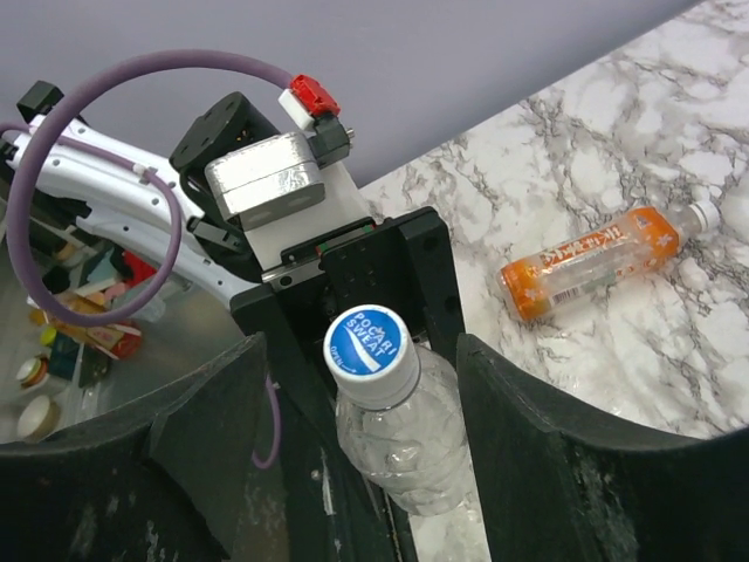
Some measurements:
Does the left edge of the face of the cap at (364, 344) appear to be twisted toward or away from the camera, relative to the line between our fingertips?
away

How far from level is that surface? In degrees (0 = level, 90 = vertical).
17°

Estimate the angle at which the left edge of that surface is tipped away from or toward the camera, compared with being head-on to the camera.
14° away

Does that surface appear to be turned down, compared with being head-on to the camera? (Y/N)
N

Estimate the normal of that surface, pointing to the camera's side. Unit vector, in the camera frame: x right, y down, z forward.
[-0.21, -0.42, -0.88]

